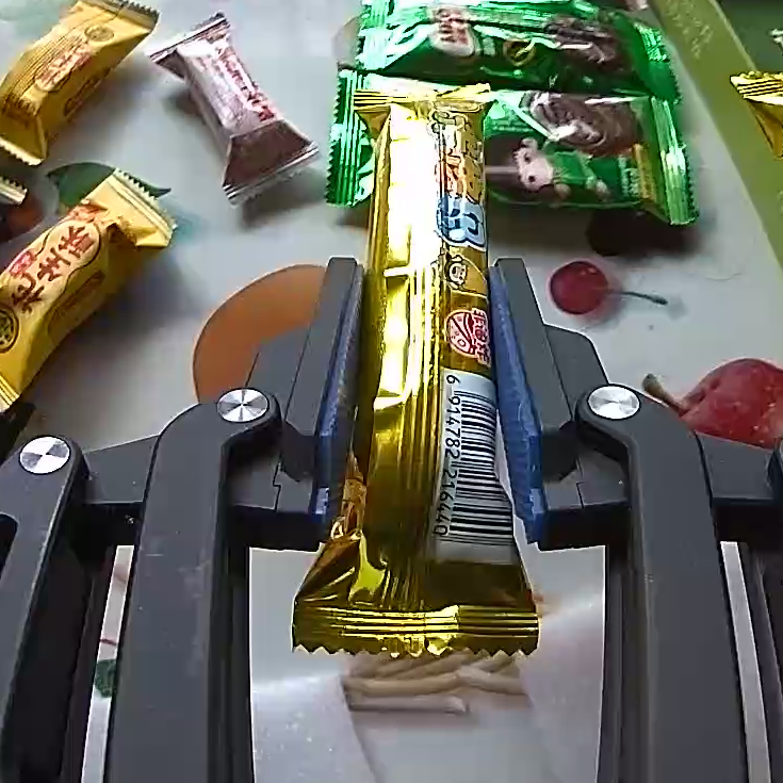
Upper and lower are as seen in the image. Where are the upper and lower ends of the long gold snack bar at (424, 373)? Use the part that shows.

(434, 86) and (411, 654)

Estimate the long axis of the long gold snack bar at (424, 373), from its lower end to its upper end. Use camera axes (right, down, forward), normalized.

(0.06, -0.91, 0.40)

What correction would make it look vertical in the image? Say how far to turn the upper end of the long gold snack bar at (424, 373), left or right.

turn it 2° left

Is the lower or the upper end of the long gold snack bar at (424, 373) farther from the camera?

upper

